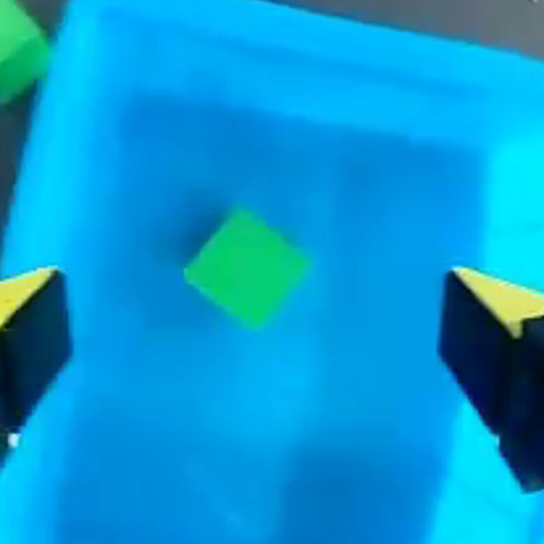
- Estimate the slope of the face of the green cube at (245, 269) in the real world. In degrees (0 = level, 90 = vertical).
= 4 degrees
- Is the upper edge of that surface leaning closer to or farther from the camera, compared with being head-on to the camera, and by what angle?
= 4 degrees closer
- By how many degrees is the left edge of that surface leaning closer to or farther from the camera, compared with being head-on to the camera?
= 5 degrees closer
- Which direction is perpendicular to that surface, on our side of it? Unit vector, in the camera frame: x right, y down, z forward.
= (0.13, 0.08, -0.99)
